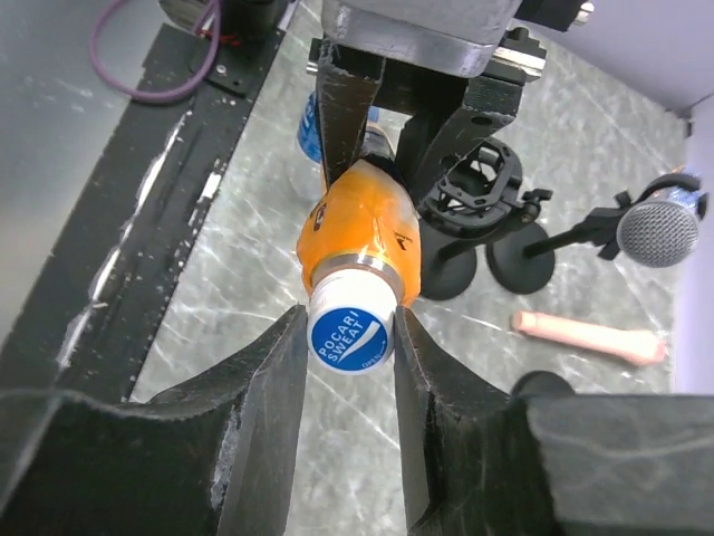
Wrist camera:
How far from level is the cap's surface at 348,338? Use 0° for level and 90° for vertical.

45 degrees.

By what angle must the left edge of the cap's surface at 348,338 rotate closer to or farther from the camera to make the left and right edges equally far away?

Turn it closer to the camera by 7 degrees.

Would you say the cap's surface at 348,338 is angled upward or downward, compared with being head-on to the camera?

Downward.

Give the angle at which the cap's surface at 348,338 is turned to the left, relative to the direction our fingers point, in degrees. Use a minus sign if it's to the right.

3

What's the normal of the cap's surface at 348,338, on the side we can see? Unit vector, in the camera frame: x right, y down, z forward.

x=-0.08, y=0.45, z=-0.89

